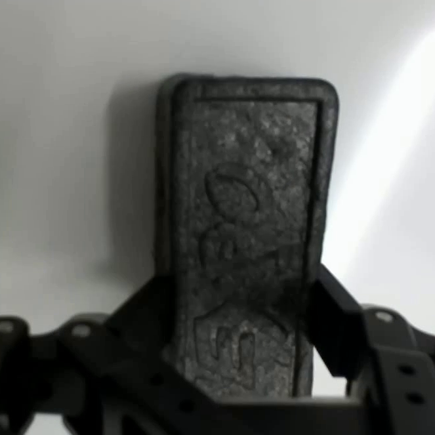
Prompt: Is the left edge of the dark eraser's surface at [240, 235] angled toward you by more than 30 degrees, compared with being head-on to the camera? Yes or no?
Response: No.

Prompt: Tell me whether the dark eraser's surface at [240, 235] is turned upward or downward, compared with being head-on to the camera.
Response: Downward.

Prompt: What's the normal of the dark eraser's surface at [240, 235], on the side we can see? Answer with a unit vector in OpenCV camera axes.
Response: (0.18, 0.24, -0.95)

